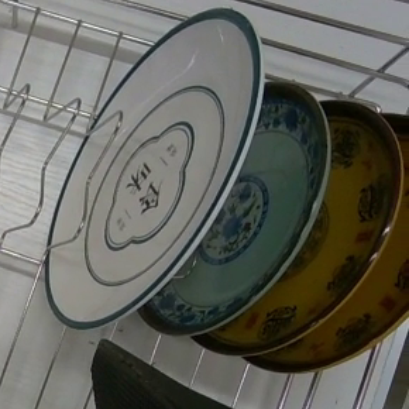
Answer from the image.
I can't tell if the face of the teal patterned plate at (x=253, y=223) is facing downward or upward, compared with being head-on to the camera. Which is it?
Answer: upward
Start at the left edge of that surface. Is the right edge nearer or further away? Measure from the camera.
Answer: nearer
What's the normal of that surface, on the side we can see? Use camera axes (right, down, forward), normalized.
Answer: [-0.78, -0.38, -0.50]
